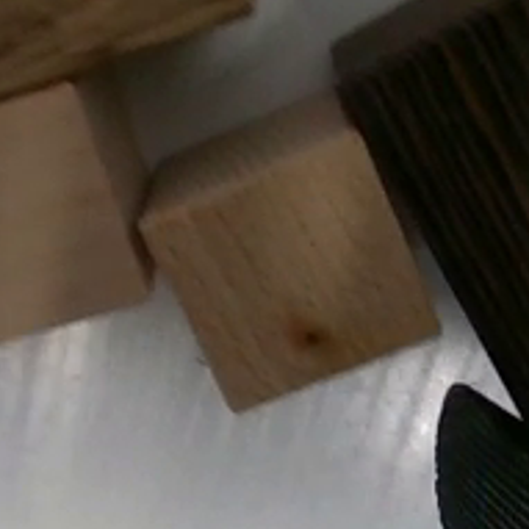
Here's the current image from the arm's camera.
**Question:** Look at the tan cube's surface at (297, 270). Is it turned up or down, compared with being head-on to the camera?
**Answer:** Down

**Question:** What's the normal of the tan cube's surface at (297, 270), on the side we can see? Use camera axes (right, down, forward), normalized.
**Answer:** x=0.02, y=0.34, z=-0.94

